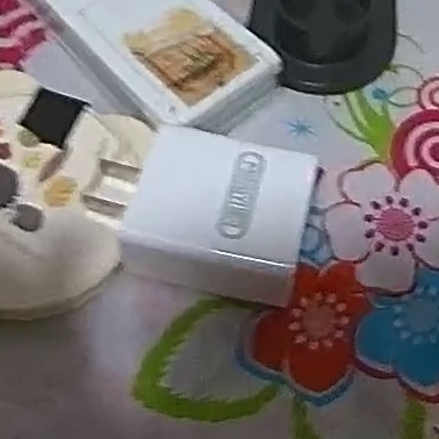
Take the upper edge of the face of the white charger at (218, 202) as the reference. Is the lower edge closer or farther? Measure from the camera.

closer

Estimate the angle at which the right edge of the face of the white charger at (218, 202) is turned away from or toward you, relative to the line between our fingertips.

0°

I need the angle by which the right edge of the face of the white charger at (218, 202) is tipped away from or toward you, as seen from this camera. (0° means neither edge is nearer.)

1° toward

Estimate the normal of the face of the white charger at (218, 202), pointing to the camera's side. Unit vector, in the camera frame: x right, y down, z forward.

x=-0.02, y=-0.46, z=-0.89

